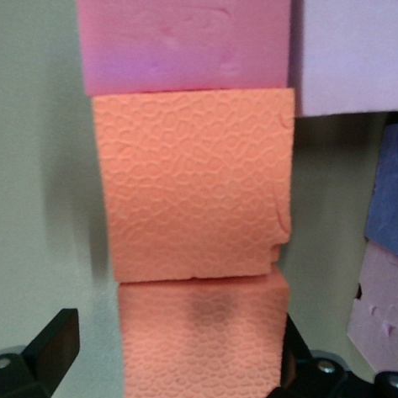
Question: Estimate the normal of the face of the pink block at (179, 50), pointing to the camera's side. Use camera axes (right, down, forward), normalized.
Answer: [0.06, 0.18, -0.98]

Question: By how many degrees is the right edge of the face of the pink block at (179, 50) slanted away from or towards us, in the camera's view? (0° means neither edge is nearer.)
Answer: 0°.

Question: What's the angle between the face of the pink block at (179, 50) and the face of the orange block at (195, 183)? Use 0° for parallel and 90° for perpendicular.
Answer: 2°.

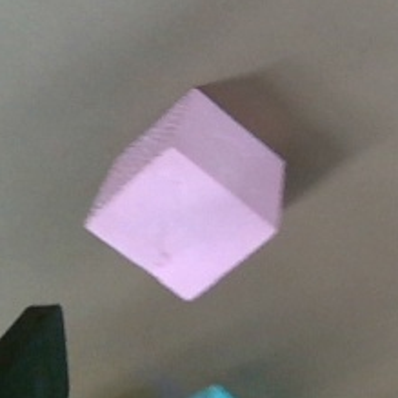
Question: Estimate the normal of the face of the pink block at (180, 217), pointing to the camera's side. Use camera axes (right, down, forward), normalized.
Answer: [-0.15, 0.56, -0.81]

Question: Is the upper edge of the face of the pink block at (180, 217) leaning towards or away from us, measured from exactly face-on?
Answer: Towards us.

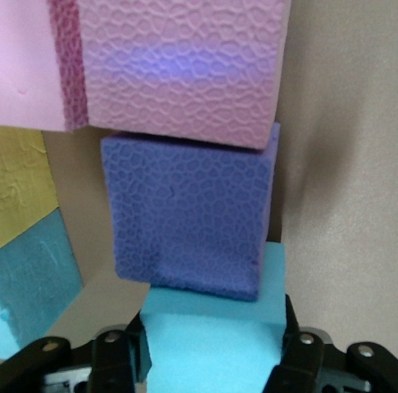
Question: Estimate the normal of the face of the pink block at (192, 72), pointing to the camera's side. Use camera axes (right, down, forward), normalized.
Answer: [-0.27, 0.39, -0.88]

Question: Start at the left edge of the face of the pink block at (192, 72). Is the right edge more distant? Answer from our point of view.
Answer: No.

